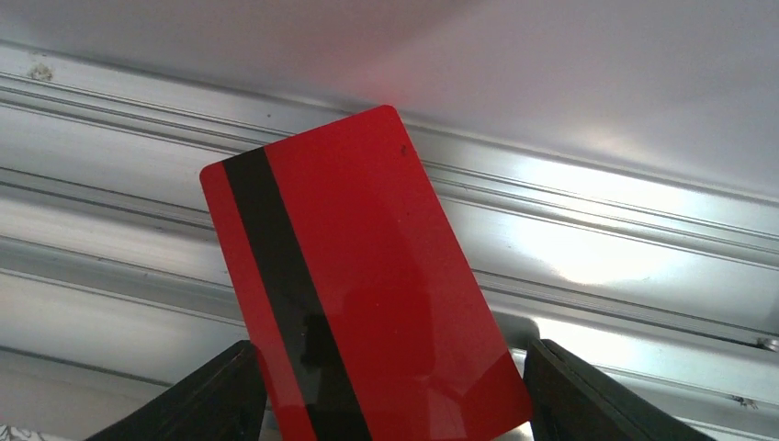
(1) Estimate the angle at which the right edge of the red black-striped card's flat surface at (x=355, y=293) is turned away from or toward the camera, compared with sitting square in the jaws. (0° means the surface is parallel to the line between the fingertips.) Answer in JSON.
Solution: {"direction": "away", "degrees": 3}
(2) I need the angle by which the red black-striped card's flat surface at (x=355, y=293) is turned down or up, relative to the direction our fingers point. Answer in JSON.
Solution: {"direction": "up", "degrees": 42}
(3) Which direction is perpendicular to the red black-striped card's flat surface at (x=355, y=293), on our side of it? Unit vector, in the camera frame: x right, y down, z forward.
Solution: x=0.01, y=-0.29, z=-0.96
